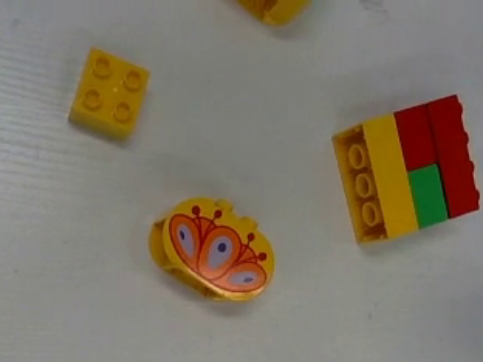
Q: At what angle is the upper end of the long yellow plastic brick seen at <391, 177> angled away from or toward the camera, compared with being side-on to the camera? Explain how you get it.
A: Ends: upper <378, 118>; lower <404, 235>
Axis, lower to upper (right, down, forward): x=-0.28, y=-0.96, z=0.08
Result: 1° away
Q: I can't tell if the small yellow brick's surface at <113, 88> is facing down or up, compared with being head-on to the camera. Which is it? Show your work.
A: Normal (right, down, forward): x=0.39, y=-0.13, z=-0.91
Result: up
